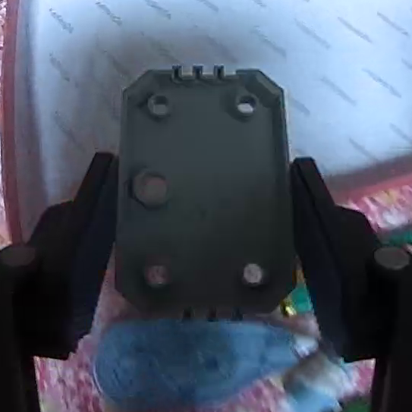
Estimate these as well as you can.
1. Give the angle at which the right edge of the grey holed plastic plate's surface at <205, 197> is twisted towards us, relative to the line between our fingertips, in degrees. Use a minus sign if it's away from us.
0
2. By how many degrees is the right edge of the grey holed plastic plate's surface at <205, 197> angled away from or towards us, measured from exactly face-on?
Away from us by 2°
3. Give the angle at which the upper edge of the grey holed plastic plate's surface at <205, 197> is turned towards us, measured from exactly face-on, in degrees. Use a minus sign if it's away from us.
-13
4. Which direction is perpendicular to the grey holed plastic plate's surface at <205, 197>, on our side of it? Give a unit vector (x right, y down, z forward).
x=0.03, y=-0.20, z=-0.98
